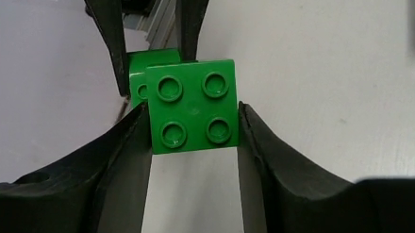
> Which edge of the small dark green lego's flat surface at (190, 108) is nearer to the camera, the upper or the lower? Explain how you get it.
Normal (right, down, forward): (0.03, 0.21, -0.98)
Result: Upper.
